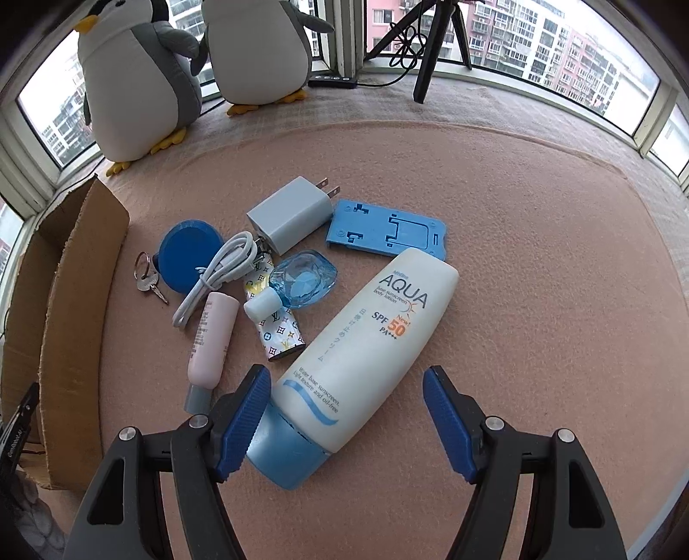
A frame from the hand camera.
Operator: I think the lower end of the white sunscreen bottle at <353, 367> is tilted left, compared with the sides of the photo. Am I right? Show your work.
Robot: Ends: lower <261, 472>; upper <437, 255>
Result: yep
